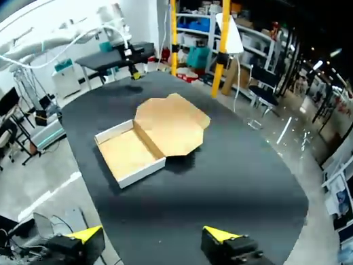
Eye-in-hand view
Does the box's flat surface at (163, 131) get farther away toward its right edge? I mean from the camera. No.
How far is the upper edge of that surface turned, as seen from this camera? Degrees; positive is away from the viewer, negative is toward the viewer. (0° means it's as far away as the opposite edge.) 35
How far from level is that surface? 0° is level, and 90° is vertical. 19 degrees.
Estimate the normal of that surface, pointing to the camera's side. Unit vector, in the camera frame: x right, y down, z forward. (-0.14, -0.56, -0.82)
